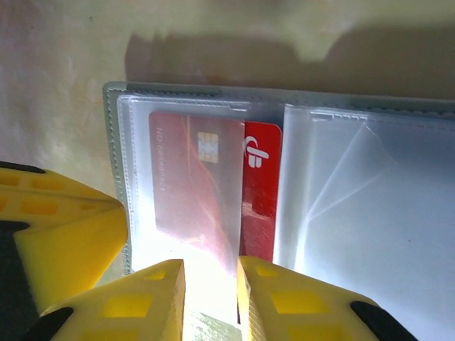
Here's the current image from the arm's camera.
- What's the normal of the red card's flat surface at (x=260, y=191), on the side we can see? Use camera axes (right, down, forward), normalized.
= x=-0.48, y=0.29, z=-0.83
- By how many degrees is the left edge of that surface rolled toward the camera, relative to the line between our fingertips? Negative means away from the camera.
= -32
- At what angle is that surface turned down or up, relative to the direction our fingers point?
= 9° up.
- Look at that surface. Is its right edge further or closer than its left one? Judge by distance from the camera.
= Closer.
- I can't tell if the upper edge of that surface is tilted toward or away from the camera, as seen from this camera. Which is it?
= Toward the camera.
